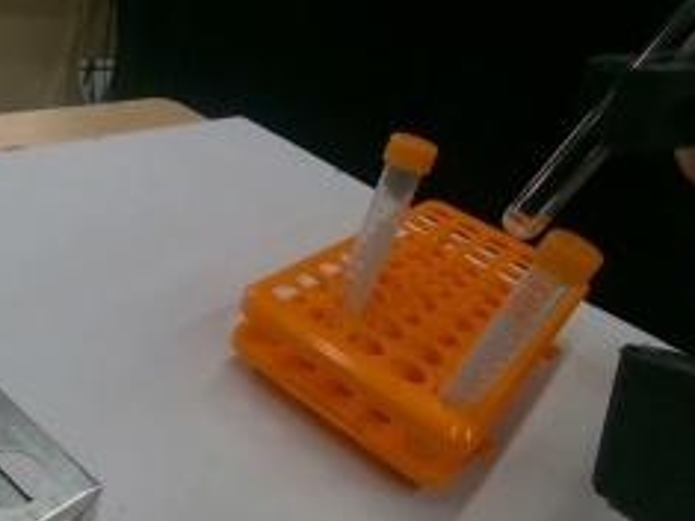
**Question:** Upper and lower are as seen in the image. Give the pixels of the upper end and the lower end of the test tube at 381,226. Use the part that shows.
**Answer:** 417,137 and 347,310

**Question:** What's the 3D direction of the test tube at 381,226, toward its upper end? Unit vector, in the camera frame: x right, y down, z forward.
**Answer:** x=0.33, y=-0.87, z=-0.36

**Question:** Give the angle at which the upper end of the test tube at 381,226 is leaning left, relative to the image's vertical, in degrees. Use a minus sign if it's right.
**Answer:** -22

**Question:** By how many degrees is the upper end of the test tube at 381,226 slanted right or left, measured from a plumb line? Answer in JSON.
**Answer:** {"direction": "left", "degrees": 2}

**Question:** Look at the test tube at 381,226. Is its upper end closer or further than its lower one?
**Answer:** closer

